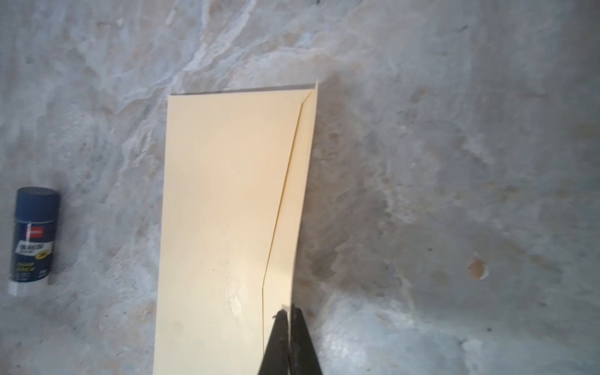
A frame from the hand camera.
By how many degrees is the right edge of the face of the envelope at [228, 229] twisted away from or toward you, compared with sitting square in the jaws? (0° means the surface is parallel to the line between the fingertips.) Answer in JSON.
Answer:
{"direction": "toward", "degrees": 20}
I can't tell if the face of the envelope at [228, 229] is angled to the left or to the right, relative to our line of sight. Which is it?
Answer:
Left
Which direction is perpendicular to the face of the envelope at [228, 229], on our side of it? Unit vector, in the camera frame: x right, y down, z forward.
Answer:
x=-0.29, y=-0.01, z=-0.96
